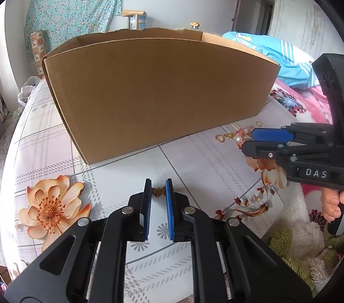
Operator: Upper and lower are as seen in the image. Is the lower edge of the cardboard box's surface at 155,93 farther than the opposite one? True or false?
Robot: true
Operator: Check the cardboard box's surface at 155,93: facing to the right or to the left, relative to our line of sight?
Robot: right
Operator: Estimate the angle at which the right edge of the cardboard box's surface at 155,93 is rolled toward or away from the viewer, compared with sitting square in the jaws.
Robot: away by 23°
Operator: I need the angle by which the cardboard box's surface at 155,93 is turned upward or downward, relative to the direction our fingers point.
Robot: down by 39°
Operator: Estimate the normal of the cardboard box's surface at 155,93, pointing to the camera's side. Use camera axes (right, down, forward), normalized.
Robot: (0.44, 0.76, -0.48)
